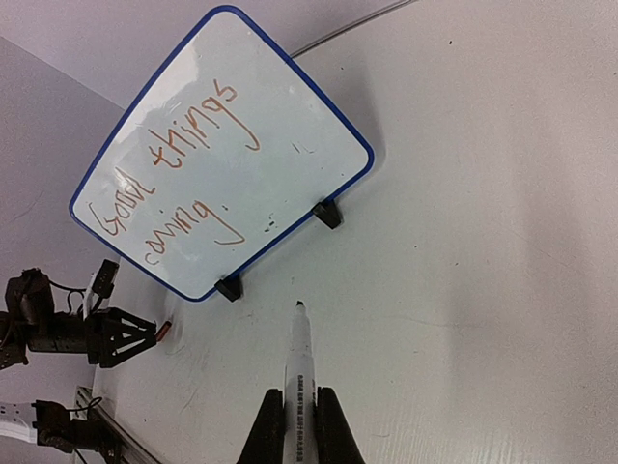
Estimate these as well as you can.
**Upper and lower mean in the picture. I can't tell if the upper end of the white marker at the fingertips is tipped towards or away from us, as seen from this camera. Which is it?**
Away from us

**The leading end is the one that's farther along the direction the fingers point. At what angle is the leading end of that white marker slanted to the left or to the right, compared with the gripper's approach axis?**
To the right by 1°

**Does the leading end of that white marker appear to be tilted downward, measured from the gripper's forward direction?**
Yes

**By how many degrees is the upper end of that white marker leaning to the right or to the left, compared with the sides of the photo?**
To the right by 1°

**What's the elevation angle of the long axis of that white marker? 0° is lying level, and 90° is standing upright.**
34°

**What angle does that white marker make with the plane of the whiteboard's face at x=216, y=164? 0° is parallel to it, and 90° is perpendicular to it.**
71°

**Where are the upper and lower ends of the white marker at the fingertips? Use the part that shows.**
x=301, y=302 and x=299, y=463

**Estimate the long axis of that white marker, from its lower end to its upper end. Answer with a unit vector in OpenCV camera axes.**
(-0.01, -0.30, 0.96)

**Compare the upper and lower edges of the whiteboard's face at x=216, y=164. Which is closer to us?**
The upper edge

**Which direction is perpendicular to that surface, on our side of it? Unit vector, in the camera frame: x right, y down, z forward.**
(0.06, 0.59, -0.81)

